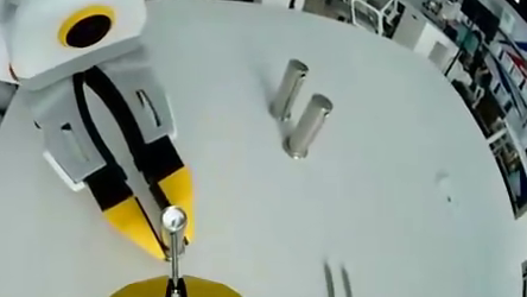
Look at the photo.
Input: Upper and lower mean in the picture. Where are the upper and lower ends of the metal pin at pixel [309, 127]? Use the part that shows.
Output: [325, 96] and [291, 156]
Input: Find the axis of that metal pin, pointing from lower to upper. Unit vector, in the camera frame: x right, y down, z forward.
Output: x=0.30, y=-0.62, z=-0.72
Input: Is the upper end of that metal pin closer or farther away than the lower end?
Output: Closer
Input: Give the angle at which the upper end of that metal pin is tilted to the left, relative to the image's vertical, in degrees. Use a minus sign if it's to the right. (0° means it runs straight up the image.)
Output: -29
